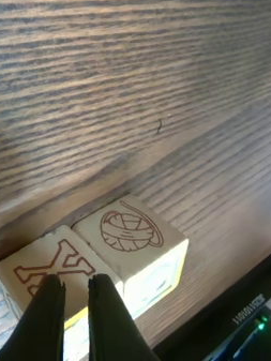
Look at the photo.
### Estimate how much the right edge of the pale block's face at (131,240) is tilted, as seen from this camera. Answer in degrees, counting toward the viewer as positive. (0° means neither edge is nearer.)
-8

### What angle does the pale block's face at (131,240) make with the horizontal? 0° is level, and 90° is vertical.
87 deg

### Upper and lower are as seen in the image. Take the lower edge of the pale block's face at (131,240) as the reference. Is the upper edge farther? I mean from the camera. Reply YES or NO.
YES

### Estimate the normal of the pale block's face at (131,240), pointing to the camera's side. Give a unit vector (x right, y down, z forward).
x=0.11, y=-0.74, z=-0.66

